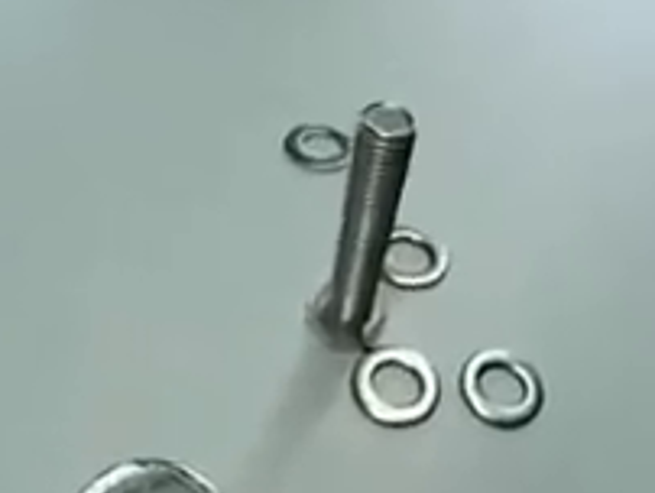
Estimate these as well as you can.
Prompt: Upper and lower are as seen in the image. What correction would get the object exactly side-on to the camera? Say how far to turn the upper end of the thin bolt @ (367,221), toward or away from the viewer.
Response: turn it away from the viewer by 48°

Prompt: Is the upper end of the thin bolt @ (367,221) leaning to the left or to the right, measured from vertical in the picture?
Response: right

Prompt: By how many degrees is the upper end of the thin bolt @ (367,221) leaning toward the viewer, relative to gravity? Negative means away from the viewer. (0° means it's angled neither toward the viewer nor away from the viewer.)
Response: -1

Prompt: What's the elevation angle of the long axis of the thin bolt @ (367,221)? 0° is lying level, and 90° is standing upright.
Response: 88°

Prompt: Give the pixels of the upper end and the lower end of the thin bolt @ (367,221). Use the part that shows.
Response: (393,104) and (339,340)

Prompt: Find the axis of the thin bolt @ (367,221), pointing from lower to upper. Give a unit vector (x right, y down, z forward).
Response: [0.11, -0.65, -0.75]

